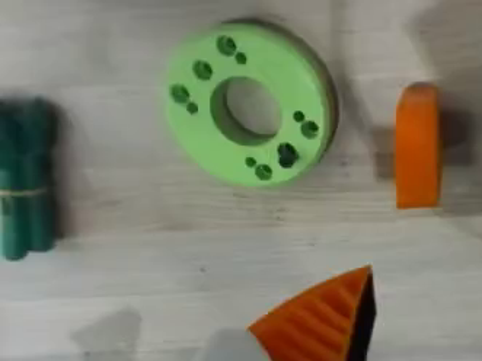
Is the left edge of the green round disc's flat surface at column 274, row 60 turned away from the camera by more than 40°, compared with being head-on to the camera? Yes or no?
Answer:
no
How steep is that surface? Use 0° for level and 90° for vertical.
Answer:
1°
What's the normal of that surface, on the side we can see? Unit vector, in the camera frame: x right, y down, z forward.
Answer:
[-0.34, 0.33, -0.88]
